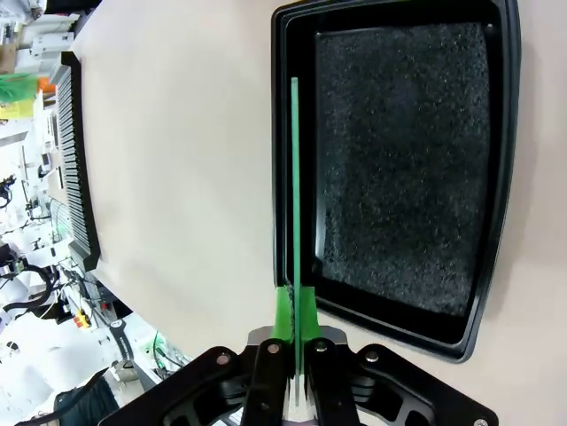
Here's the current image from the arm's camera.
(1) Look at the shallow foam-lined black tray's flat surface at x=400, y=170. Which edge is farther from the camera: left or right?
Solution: Left
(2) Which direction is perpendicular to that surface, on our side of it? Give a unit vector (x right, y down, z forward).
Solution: (-0.68, 0.19, -0.70)
